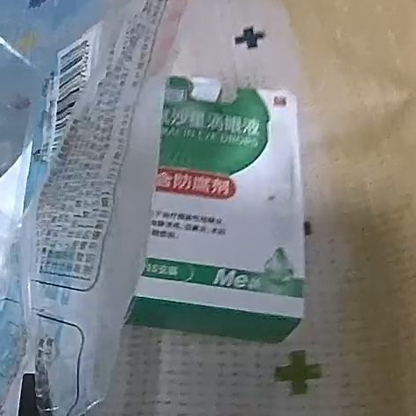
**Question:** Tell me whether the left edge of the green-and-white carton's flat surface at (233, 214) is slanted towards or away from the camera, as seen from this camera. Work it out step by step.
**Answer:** Normal (right, down, forward): (0.12, -0.53, -0.84)
Result: Towards.

